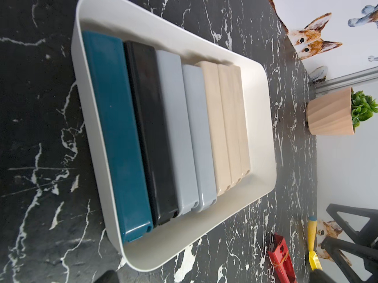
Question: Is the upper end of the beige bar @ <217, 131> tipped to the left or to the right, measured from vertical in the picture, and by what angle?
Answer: 7° to the left.

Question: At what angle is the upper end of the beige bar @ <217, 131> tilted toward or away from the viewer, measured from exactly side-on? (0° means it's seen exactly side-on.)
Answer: 2° toward the viewer.

